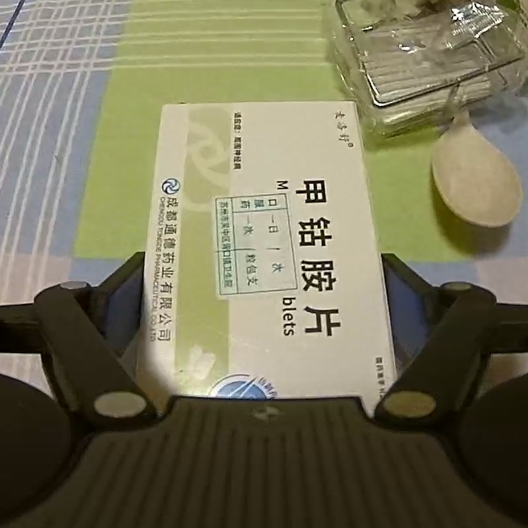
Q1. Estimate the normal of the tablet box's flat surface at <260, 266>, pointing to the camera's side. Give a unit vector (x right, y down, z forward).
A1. x=0.01, y=-0.38, z=-0.93

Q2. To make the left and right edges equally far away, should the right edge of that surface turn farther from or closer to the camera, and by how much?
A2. 0 degrees

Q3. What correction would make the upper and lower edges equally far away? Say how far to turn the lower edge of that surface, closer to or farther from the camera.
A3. turn it farther from the camera by 22 degrees

